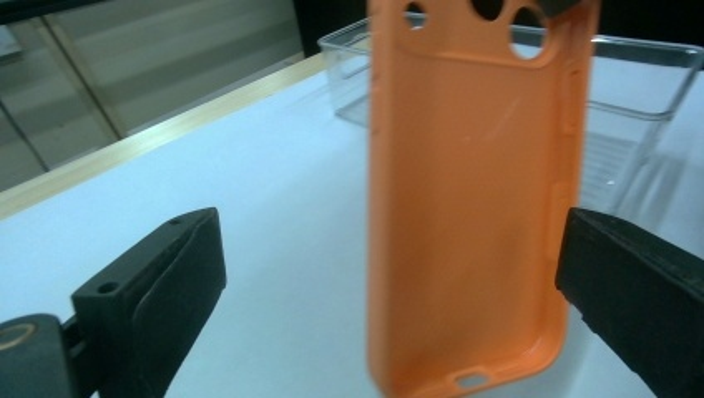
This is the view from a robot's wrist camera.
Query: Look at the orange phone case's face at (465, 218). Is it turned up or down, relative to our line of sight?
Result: down
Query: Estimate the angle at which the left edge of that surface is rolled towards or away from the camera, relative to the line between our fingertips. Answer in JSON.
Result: {"direction": "towards", "degrees": 16}
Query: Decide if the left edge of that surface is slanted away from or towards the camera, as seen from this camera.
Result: towards
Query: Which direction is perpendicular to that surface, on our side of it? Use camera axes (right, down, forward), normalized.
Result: x=0.27, y=0.12, z=-0.95
